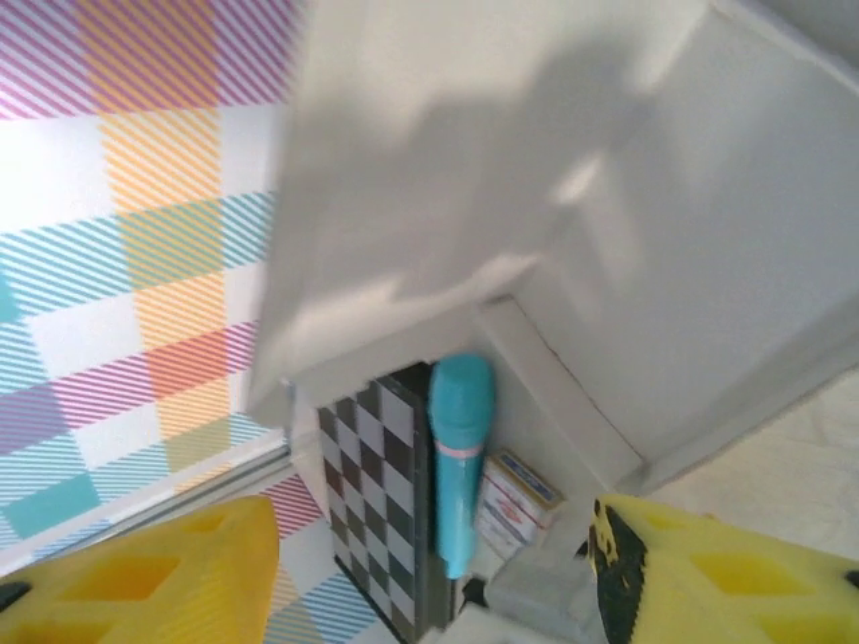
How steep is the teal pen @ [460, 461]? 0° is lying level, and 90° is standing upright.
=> 4 degrees.
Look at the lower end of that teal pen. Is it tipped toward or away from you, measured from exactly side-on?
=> Away from me.
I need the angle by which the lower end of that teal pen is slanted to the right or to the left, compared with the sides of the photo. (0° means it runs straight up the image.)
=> To the left by 3 degrees.
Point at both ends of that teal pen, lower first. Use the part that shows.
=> [454, 580] and [466, 353]
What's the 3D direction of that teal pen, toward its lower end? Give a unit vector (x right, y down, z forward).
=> (0.00, 0.84, 0.54)
